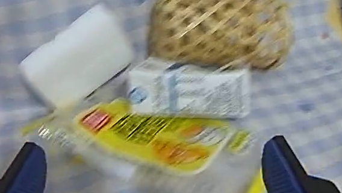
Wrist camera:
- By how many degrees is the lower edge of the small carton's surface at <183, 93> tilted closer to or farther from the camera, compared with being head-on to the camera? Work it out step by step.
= Normal (right, down, forward): x=-0.18, y=0.14, z=-0.97
Result: Farther by 8 degrees
